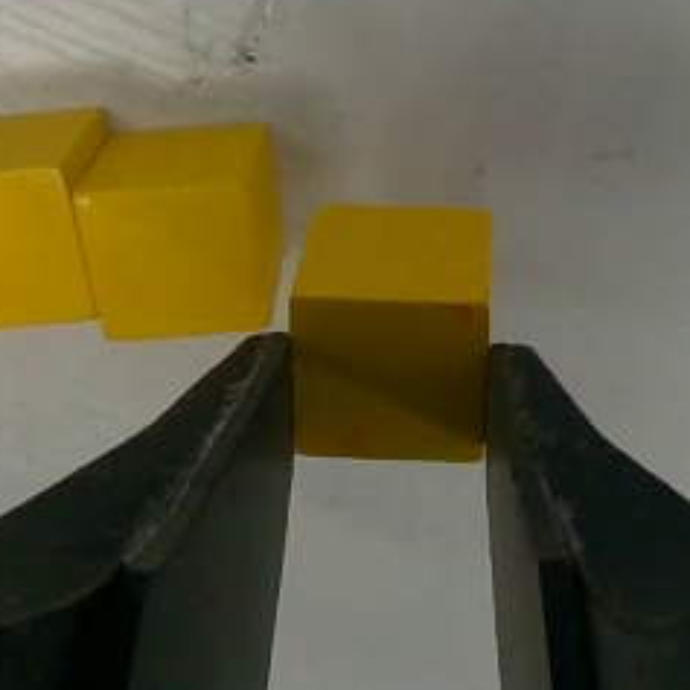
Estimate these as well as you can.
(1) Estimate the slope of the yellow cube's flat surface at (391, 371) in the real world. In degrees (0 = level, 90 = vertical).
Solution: 7 deg.
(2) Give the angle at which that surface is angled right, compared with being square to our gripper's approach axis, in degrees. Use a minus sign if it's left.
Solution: -5
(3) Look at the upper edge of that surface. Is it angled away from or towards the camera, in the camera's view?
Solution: Towards.
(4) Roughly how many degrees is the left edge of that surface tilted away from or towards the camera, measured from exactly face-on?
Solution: Away by 8 deg.
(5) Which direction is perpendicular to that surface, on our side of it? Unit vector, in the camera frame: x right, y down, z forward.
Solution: [-0.15, 0.49, -0.86]
